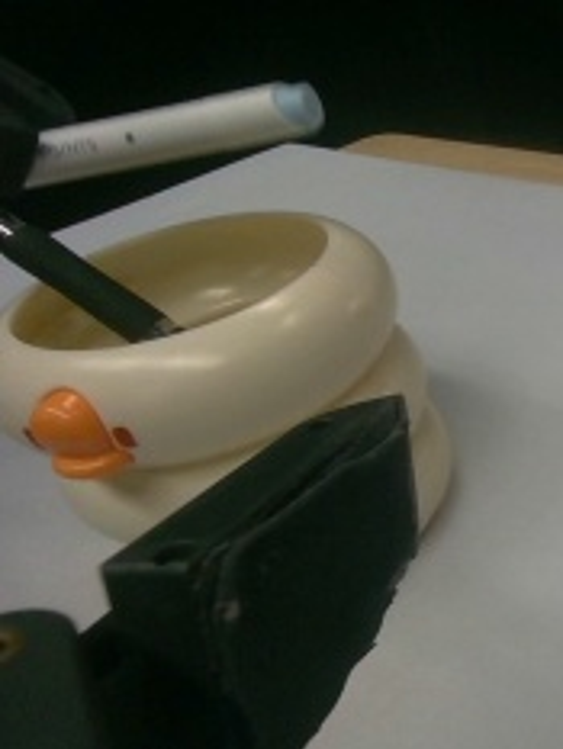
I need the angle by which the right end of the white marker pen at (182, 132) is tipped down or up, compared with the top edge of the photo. Up by 11°.
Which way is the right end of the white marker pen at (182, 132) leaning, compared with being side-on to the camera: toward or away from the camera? Toward.
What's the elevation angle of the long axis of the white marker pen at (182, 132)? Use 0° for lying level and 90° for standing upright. 6°.
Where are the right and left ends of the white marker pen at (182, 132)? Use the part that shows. (320, 103) and (14, 165)
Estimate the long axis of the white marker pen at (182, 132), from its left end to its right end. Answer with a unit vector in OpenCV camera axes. [0.80, -0.15, -0.58]
